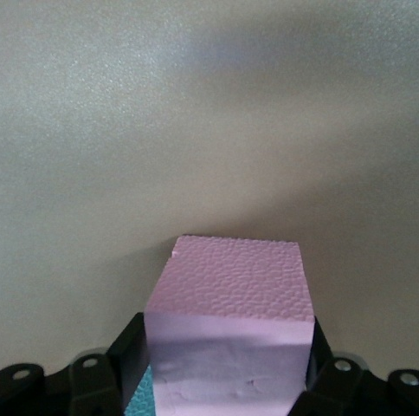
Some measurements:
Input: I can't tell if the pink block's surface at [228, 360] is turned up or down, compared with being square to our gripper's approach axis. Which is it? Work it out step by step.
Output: Normal (right, down, forward): [-0.13, 0.36, -0.92]
Fingers: [0.11, -0.08, 0.99]
Result: Down
